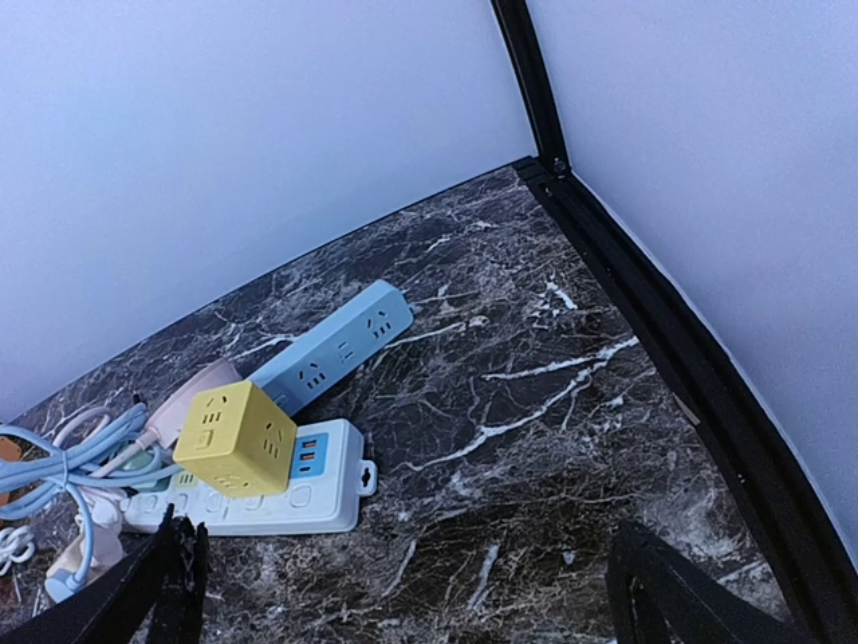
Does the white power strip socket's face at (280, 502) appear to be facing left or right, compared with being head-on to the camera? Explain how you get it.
Normal (right, down, forward): x=-0.36, y=-0.64, z=-0.68
Result: Left.
